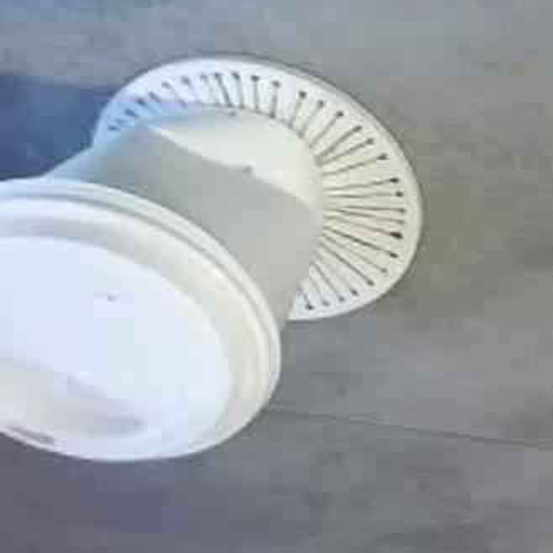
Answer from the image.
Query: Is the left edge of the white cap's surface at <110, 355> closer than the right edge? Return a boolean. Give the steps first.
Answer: Normal (right, down, forward): [-0.32, 0.54, -0.78]
Result: False
